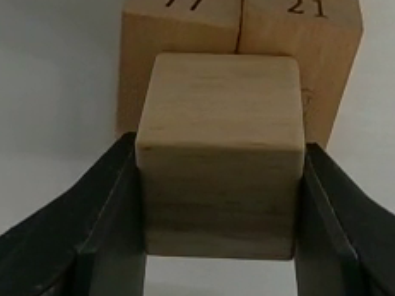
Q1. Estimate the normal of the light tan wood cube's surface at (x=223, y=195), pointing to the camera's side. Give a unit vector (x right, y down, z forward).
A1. (-0.07, 0.60, -0.80)

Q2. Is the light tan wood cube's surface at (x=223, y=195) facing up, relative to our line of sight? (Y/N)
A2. N

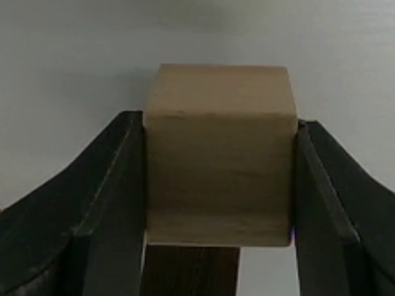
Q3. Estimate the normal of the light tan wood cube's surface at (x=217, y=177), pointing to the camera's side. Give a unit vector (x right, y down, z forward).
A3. (-0.07, 0.38, -0.92)

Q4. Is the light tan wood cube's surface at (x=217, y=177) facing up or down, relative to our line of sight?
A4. Down.

